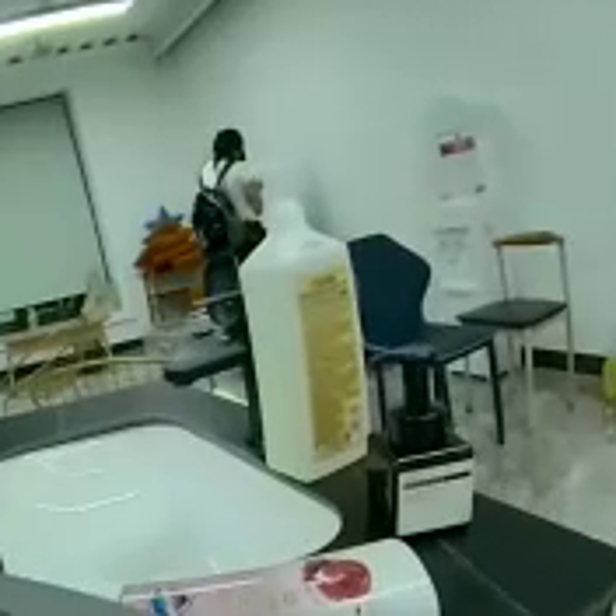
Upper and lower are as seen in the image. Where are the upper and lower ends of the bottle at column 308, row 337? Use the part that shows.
column 287, row 198 and column 316, row 481
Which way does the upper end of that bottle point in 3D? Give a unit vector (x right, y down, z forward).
(-0.12, -0.99, -0.12)
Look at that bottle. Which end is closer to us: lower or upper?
the upper end
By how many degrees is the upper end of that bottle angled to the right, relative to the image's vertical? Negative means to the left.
-6
